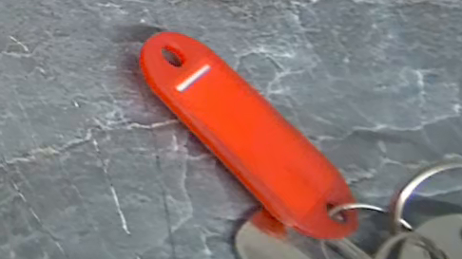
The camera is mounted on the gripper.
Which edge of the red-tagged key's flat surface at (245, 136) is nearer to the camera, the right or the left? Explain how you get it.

Normal (right, down, forward): [0.53, -0.39, -0.75]
Result: Left.

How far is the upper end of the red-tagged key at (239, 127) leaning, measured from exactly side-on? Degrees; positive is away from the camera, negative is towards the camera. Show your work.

Ends: upper (151, 37); lower (344, 236)
Axis, lower to upper (right, down, forward): [-0.62, -0.78, -0.02]
Result: -1

